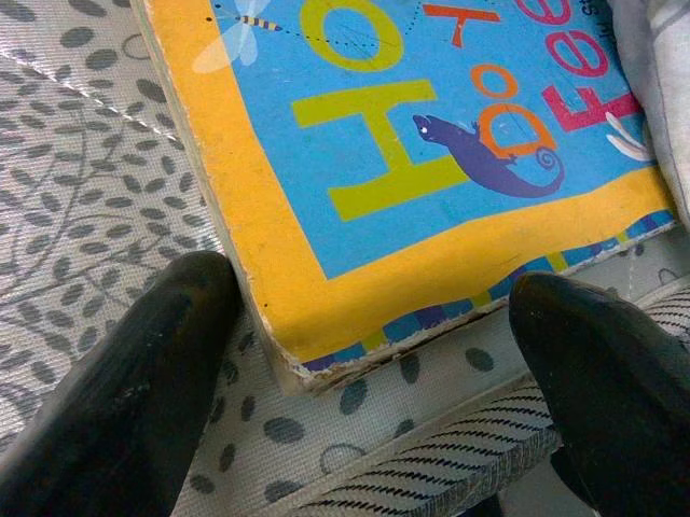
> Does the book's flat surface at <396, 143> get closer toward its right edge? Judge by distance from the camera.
no
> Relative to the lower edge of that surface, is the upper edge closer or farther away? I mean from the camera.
farther away
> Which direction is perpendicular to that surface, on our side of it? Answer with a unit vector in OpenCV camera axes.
(0.36, -0.32, -0.88)
